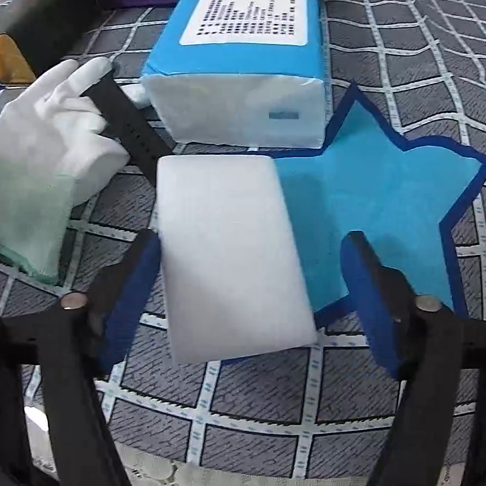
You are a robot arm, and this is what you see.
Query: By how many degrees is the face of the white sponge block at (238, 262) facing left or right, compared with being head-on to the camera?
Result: Right by 2 degrees.
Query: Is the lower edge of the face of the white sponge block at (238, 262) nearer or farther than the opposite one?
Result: Nearer.
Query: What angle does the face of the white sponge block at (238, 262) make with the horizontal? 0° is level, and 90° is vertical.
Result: 9 degrees.
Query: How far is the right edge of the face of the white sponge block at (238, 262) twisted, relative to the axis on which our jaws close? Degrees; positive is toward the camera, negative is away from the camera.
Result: -4
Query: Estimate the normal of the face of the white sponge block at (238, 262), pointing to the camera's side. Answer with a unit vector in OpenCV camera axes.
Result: (0.05, -0.34, -0.94)
